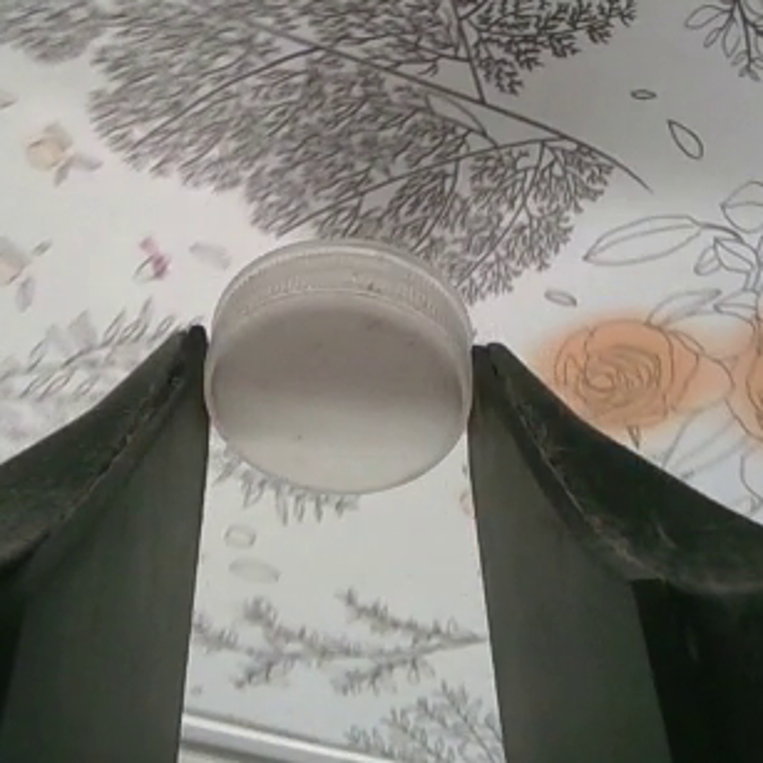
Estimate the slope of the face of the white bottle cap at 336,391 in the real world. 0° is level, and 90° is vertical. 5 degrees
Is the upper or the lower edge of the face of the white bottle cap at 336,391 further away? lower
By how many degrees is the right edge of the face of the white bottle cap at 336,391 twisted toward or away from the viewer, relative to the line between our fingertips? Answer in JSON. {"direction": "toward", "degrees": 1}
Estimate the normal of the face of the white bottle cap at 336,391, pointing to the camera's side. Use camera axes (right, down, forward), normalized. x=0.01, y=0.60, z=-0.80
